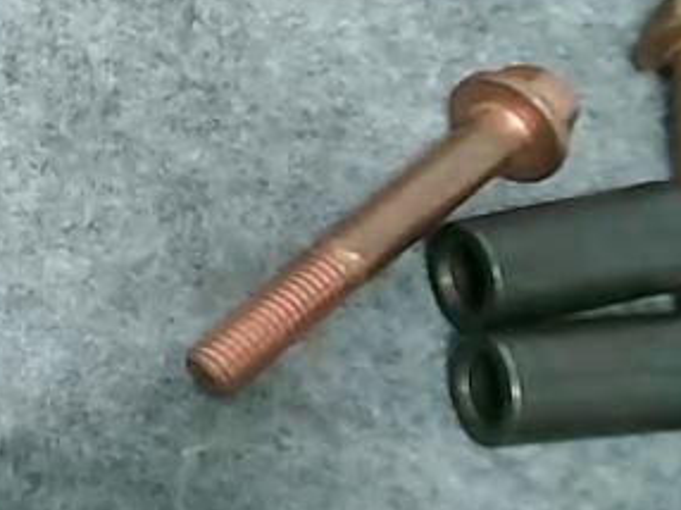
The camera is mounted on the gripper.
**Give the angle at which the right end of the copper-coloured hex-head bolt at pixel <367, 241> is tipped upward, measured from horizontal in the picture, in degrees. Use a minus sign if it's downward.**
39

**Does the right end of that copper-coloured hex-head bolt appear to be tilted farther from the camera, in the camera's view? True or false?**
true

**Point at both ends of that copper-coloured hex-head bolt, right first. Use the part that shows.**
<562, 82> and <196, 380>

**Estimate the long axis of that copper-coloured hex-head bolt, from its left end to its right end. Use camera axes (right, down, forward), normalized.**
[0.67, -0.58, 0.46]

